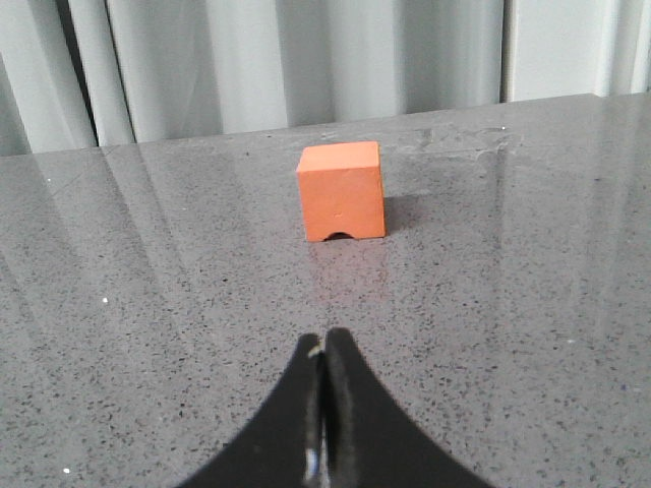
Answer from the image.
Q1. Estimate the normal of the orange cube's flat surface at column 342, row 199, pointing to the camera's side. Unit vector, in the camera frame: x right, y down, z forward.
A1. x=-0.13, y=0.49, z=-0.86

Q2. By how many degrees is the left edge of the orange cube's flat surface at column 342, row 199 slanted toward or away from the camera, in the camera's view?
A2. 6° away

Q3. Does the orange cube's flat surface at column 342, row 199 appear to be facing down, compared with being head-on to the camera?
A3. yes

